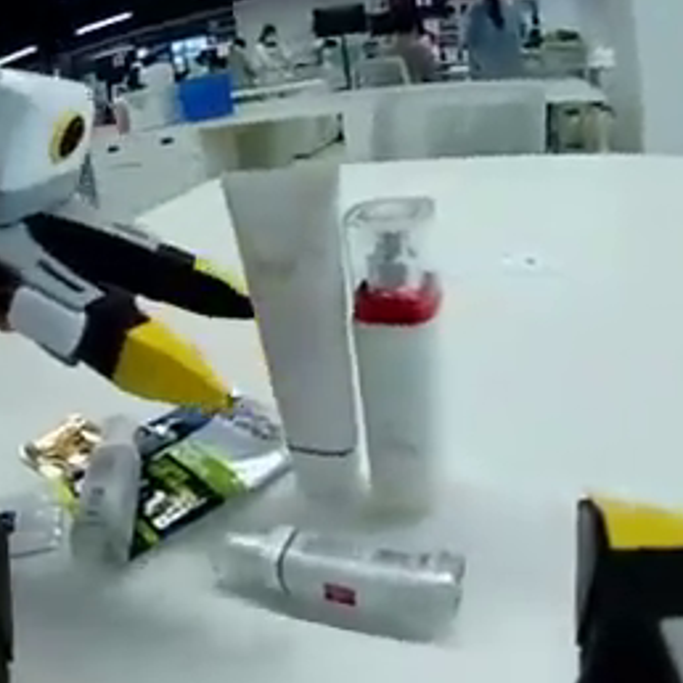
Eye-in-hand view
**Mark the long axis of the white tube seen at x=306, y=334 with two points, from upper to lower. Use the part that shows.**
x=274, y=165 and x=336, y=501

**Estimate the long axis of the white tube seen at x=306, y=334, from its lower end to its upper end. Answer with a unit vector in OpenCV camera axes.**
[-0.14, -0.89, -0.43]

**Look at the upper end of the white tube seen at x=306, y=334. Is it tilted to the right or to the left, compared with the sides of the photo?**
To the left.

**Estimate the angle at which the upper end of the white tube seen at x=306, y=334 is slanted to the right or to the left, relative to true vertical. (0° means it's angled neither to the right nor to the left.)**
To the left by 1°.

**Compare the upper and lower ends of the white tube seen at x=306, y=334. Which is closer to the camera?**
The upper end.

